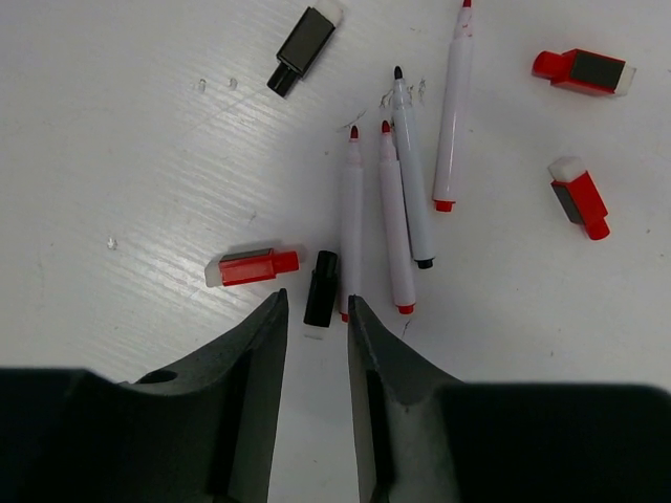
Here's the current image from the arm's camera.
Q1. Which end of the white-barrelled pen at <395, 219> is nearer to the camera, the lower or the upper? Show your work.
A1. Ends: lower <406, 314>; upper <383, 121>
Axis, upper to lower (right, down, forward): x=0.15, y=0.96, z=0.23
Result: Upper.

